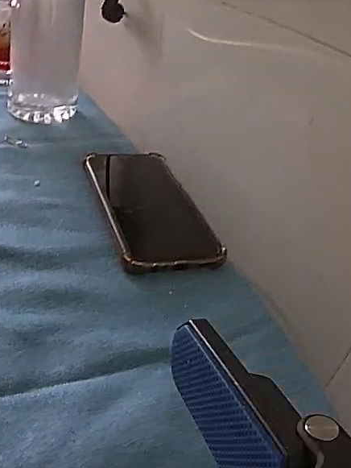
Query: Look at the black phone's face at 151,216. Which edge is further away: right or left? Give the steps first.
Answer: Normal (right, down, forward): x=0.18, y=-0.81, z=-0.56
Result: the right edge
